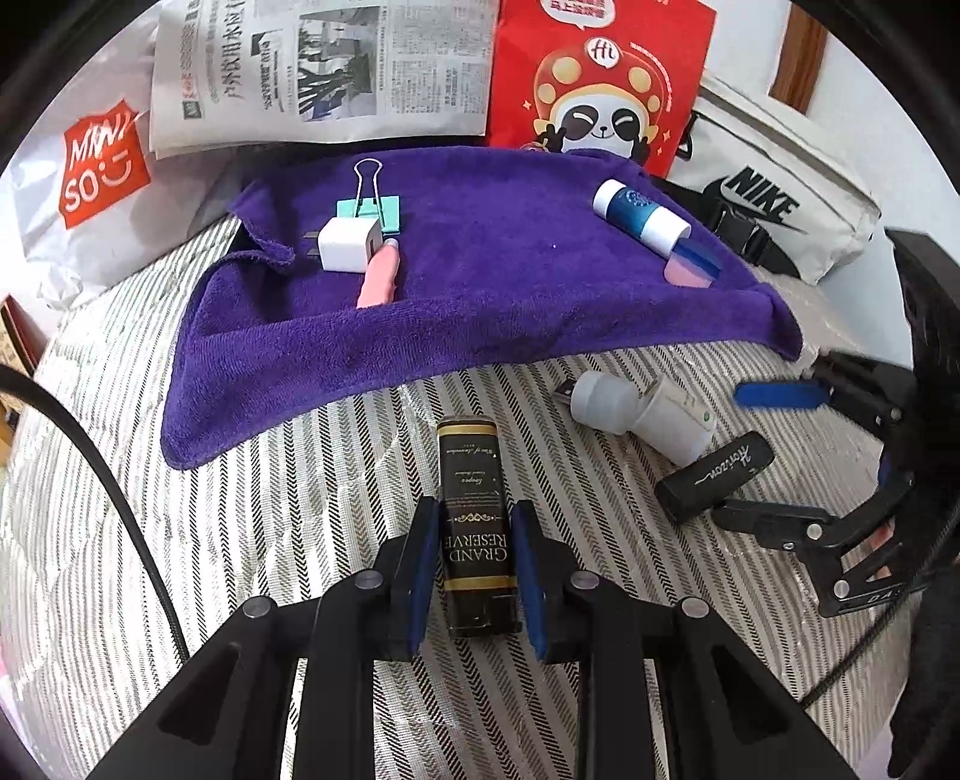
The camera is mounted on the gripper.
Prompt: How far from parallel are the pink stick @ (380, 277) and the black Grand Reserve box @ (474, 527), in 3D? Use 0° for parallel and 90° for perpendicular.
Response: 7 degrees

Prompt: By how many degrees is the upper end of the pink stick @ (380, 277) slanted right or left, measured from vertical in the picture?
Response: right by 20 degrees

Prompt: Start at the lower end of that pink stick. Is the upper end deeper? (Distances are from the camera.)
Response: yes

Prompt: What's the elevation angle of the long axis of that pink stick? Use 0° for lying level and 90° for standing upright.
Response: 2 degrees

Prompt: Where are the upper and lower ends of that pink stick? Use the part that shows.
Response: (393, 242) and (368, 312)

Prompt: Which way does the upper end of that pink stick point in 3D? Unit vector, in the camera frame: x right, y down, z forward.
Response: x=0.01, y=-0.79, z=0.61

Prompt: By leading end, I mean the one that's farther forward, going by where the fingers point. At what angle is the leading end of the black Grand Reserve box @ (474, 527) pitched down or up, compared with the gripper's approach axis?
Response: up by 45 degrees

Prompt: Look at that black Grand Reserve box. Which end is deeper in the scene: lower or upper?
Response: the upper end

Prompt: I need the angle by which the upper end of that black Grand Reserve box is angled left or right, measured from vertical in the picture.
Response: left by 4 degrees

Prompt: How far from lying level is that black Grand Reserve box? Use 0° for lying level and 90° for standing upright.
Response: 1 degree

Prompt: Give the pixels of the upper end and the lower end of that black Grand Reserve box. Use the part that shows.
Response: (466, 418) and (483, 636)

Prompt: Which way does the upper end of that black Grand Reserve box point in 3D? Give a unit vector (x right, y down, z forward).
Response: x=-0.08, y=-0.83, z=0.55

